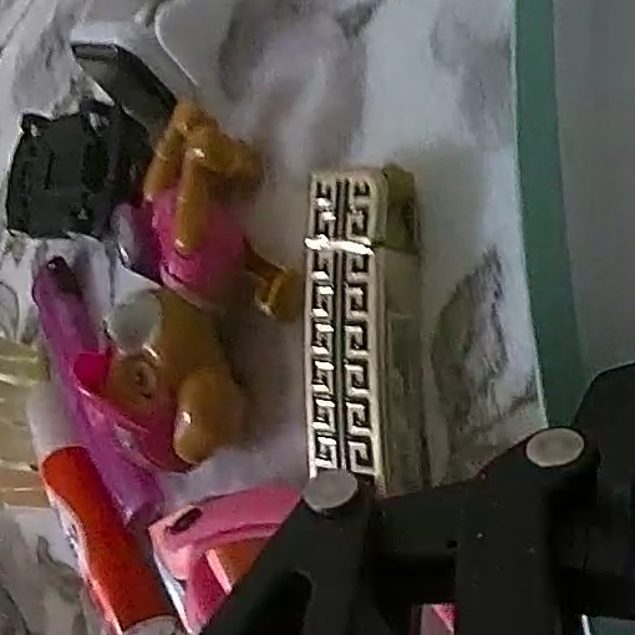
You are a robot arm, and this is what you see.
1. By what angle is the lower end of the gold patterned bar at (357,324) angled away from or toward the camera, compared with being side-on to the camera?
5° toward the camera
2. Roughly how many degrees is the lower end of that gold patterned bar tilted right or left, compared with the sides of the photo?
2° right
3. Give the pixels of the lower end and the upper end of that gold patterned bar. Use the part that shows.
(369,486) and (360,162)
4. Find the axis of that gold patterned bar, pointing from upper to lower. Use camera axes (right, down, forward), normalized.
(-0.02, 1.00, -0.08)
